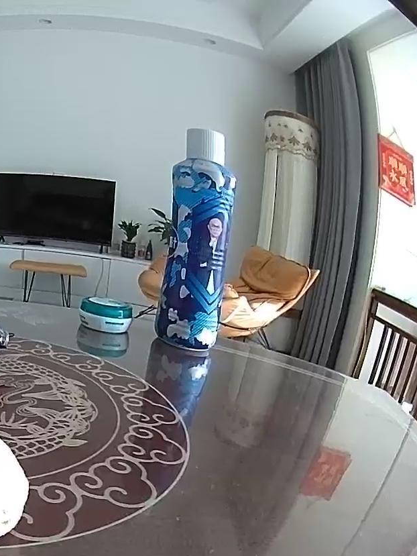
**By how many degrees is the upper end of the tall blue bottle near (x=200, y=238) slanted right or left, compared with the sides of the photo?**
Right by 7°

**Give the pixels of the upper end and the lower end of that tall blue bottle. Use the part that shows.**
(x=208, y=129) and (x=181, y=348)

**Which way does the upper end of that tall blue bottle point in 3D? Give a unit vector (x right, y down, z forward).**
x=0.21, y=-0.98, z=-0.07

